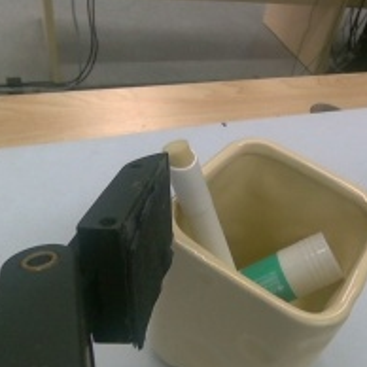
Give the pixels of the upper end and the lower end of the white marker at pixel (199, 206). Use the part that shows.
(172, 142) and (225, 270)
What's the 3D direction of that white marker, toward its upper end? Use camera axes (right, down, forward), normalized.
x=-0.35, y=-0.83, z=-0.43
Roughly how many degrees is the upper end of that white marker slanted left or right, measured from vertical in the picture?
left by 23 deg
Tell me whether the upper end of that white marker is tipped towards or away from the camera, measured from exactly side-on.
towards
